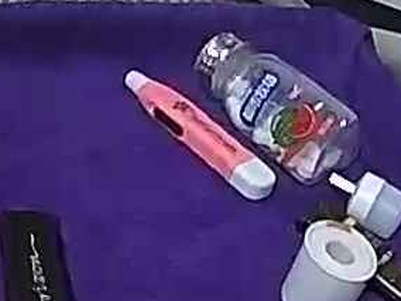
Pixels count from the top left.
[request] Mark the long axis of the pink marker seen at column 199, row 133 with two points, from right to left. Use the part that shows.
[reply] column 271, row 194 and column 126, row 74
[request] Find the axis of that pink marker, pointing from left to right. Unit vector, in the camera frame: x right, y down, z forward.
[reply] (0.68, 0.57, -0.46)
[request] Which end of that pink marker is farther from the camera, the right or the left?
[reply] left
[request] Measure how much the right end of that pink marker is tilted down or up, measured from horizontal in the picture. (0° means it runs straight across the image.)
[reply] down by 40°
